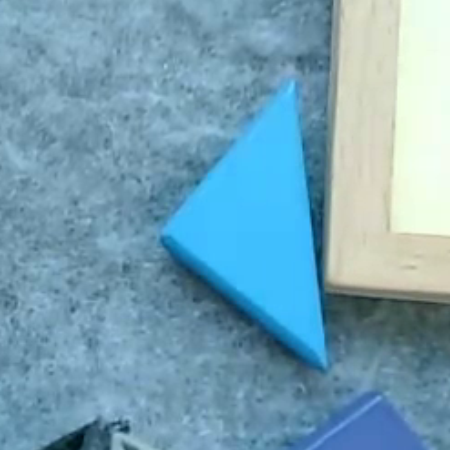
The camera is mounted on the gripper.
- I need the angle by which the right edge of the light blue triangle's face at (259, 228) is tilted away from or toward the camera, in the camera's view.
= away from the camera by 2 degrees
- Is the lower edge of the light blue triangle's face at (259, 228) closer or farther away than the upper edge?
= closer
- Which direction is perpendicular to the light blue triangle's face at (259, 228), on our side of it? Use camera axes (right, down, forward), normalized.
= [0.00, -0.25, -0.97]
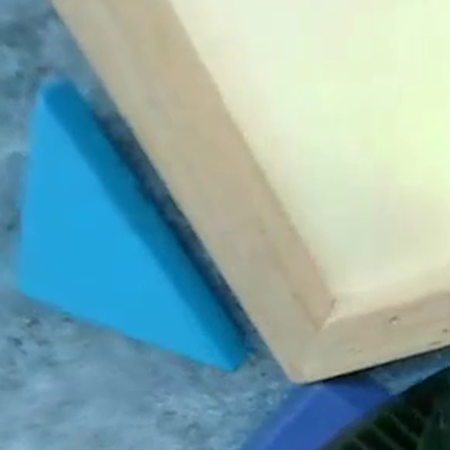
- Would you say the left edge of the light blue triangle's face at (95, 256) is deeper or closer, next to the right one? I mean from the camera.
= deeper
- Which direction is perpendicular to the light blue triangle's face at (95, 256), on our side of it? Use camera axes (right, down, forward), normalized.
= [-0.36, 0.39, -0.84]
